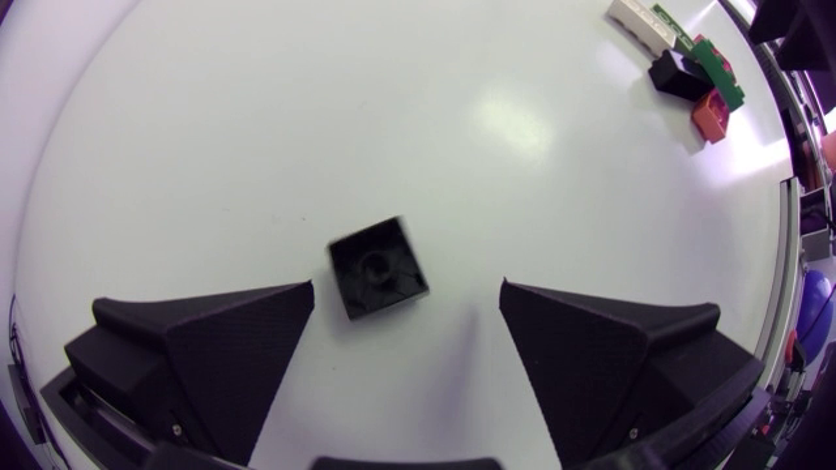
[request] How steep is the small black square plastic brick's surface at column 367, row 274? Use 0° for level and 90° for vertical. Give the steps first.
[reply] Normal (right, down, forward): x=0.01, y=-0.12, z=-0.99
Up: x=0.02, y=-0.11, z=-0.99
Result: 1°.
